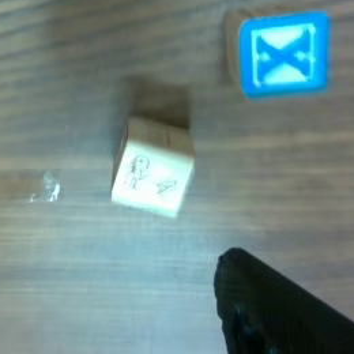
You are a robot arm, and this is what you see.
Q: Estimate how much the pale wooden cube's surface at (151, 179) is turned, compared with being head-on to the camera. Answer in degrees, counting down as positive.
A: 30
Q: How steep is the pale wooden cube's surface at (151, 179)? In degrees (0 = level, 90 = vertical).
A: 1 degree
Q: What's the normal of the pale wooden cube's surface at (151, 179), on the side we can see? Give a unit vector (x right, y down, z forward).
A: [0.06, 0.49, -0.87]
